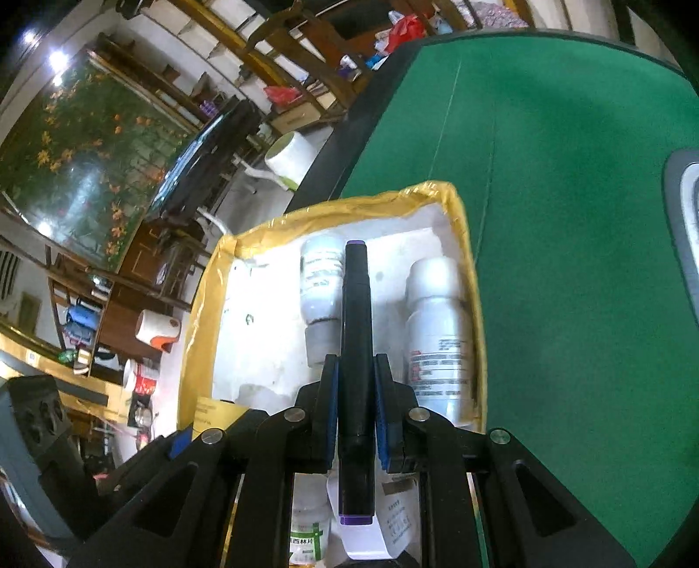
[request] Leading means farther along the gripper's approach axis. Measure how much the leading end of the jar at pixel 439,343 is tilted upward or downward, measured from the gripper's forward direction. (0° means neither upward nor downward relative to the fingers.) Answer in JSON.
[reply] {"direction": "up", "degrees": 48}
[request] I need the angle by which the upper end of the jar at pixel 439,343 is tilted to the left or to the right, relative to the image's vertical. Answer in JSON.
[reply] {"direction": "left", "degrees": 6}
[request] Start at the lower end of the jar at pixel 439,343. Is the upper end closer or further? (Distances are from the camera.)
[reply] Further.
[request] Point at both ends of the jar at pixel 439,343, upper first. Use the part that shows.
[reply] 427,258 and 445,428
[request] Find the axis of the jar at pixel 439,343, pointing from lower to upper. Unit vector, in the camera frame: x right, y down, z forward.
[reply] (0.01, -0.86, 0.50)
